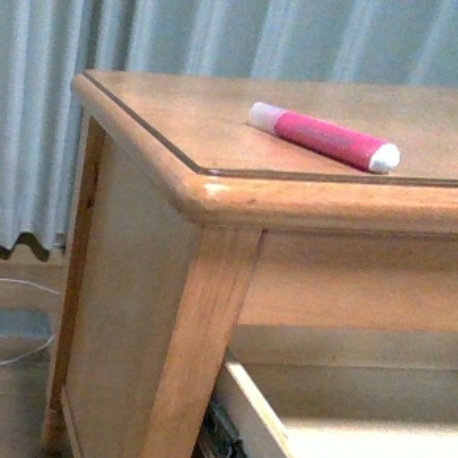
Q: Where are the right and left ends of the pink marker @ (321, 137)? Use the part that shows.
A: (397, 164) and (249, 111)
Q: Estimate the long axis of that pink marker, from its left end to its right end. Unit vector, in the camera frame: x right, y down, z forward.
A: (0.47, 0.36, -0.81)
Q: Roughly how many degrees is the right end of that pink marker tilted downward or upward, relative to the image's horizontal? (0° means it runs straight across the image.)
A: down by 20 degrees
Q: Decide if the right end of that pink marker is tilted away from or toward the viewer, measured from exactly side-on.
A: toward
